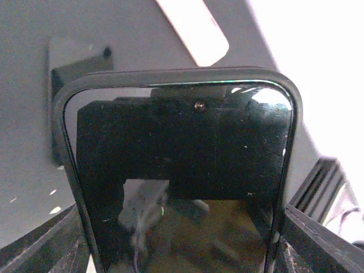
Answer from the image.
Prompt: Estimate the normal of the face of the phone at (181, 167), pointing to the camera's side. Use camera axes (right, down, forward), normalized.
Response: (-0.02, 0.35, -0.94)

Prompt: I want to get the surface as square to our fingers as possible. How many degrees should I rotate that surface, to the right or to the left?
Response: Turn it to the right by 1 deg

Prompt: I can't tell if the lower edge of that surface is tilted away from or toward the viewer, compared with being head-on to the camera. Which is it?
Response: Away from the viewer

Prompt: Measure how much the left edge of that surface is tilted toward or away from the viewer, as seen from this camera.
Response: Away from the viewer by 2 deg

